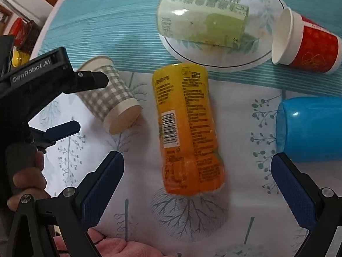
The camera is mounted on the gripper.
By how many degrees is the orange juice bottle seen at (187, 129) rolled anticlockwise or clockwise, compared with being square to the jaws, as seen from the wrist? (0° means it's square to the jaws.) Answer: anticlockwise by 8 degrees
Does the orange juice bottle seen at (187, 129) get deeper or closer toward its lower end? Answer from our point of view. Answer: closer
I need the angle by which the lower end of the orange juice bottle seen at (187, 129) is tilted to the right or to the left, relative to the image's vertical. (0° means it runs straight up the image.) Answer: to the right by 6 degrees
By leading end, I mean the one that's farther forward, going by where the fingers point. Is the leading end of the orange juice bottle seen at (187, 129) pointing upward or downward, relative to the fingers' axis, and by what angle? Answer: upward by 60 degrees
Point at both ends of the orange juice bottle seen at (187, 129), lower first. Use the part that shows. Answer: (195, 195) and (180, 63)
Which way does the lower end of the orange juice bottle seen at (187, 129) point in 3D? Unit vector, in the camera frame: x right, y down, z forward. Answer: [0.09, 0.99, -0.14]
